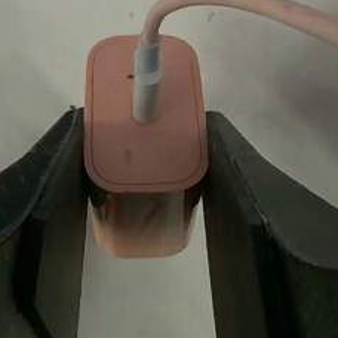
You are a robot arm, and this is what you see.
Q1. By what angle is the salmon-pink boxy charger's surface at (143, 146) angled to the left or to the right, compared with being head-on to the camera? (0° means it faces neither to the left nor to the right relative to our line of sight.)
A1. 0 degrees

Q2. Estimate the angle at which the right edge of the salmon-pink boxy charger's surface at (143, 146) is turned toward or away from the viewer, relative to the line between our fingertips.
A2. away by 1 degree

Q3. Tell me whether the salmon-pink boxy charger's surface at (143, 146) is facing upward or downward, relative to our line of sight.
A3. up

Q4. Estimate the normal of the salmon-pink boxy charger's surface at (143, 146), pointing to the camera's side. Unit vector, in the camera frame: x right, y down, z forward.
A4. (0.04, -0.38, -0.92)

